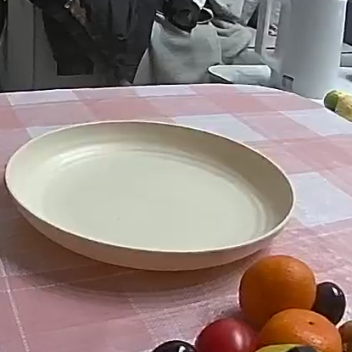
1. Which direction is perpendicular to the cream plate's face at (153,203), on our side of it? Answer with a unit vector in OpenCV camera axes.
x=0.14, y=-0.88, z=-0.45
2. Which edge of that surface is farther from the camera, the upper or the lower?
The upper edge
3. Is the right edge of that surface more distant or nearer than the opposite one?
More distant
